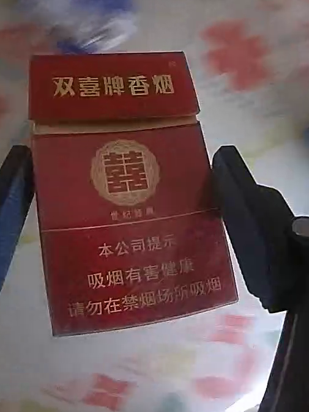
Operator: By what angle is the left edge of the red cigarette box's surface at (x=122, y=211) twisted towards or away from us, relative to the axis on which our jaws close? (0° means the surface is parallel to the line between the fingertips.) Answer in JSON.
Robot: {"direction": "towards", "degrees": 10}
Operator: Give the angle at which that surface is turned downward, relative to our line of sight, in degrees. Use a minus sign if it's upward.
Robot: -9
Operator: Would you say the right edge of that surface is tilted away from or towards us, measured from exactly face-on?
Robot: Away
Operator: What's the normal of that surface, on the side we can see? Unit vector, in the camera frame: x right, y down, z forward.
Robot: x=0.26, y=-0.17, z=-0.95
